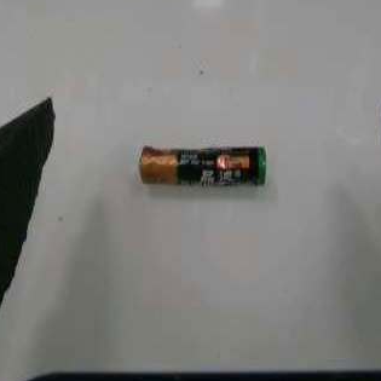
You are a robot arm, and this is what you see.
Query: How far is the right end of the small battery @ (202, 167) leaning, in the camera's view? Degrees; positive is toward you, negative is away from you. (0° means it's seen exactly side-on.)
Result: 5
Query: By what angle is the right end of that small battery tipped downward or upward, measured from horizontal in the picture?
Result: downward by 1°
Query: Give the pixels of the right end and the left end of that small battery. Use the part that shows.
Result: (265, 168) and (139, 166)
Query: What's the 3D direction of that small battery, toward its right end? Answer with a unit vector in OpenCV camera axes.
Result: [0.99, 0.02, -0.11]
